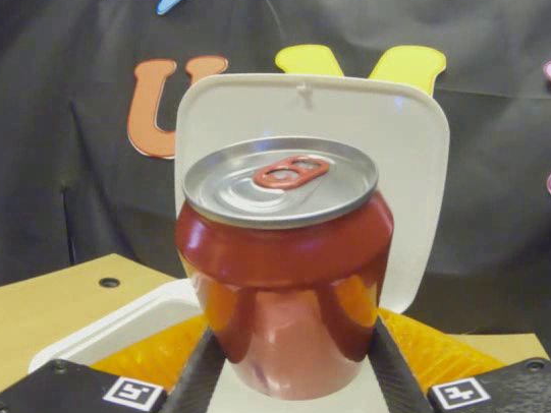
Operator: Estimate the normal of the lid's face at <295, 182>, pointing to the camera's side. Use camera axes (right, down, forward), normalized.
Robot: [-0.08, -0.76, -0.65]
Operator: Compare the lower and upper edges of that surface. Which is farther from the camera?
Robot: The upper edge.
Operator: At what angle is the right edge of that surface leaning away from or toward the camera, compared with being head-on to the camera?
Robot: 5° toward the camera.
